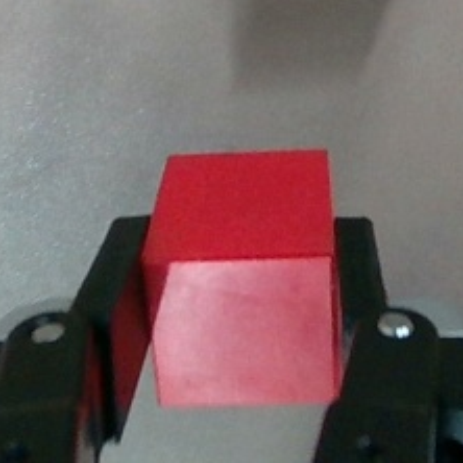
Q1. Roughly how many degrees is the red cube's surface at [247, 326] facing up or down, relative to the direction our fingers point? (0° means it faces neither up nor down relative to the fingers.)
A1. Down by 8 deg

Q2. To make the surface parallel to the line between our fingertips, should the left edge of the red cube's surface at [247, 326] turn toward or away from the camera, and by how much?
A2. Turn it toward the camera by 4 deg

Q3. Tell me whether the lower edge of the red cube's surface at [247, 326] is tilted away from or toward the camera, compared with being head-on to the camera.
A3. Away

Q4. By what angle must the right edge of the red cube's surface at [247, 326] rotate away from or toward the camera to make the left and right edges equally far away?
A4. Turn it away from the camera by 8 deg

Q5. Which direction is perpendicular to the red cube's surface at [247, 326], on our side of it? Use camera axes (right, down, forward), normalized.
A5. [-0.12, 0.54, -0.83]

